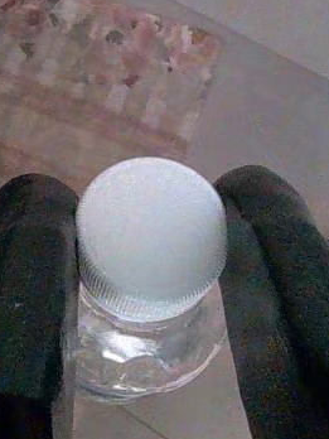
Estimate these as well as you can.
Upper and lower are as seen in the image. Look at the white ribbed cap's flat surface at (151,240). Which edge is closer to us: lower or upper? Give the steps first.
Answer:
Normal (right, down, forward): [0.15, -0.24, -0.96]
Result: Lower
